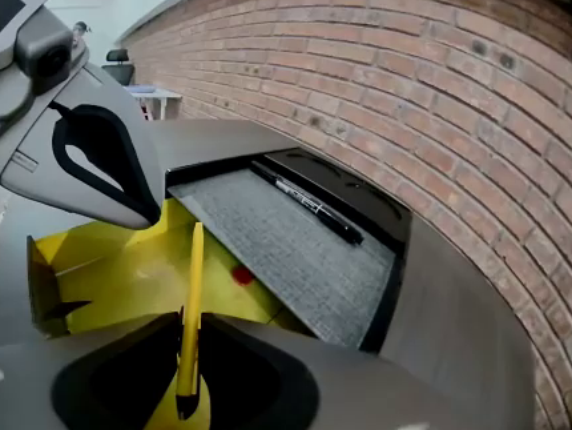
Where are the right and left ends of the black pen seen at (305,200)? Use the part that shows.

(360,243) and (252,164)

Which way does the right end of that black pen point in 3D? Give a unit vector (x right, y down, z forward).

x=0.71, y=0.59, z=-0.38

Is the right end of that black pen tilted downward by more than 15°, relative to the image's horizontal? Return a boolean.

True

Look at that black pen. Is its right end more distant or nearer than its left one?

Nearer.

